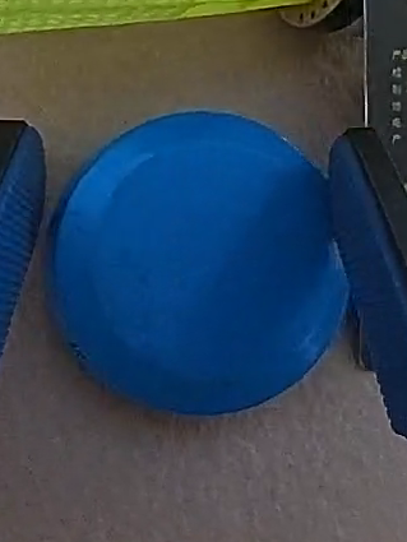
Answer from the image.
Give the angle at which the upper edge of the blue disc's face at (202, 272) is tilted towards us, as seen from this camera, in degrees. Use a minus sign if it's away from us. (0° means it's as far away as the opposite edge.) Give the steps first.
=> Normal (right, down, forward): x=0.17, y=0.00, z=-0.99
Result: 0
